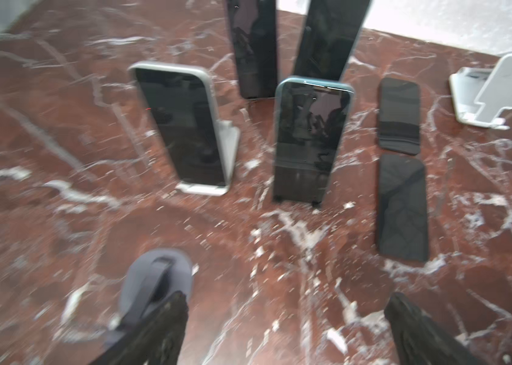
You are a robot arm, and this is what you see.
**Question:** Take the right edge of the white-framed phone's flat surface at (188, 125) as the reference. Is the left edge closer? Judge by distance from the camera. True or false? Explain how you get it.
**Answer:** Normal (right, down, forward): [-0.14, 0.74, -0.65]
Result: False

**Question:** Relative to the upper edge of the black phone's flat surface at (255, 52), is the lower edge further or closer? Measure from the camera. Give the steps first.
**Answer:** Normal (right, down, forward): [0.04, 0.75, -0.66]
Result: Further

